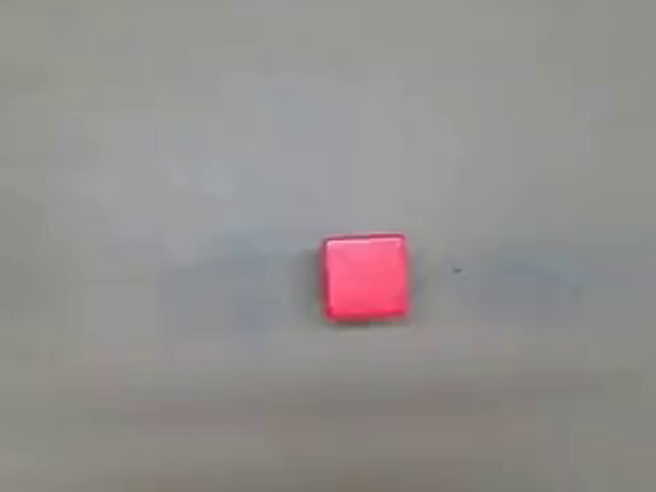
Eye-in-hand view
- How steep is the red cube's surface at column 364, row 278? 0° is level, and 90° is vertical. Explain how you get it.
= Normal (right, down, forward): x=0.10, y=0.04, z=-0.99
Up: x=0.07, y=-0.02, z=-1.00
Result: 4 degrees
